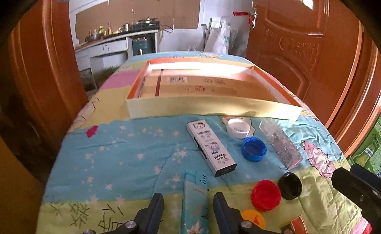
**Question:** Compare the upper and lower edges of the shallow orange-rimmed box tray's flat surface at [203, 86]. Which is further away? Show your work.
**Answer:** Normal (right, down, forward): [0.06, -0.81, -0.58]
Result: Upper

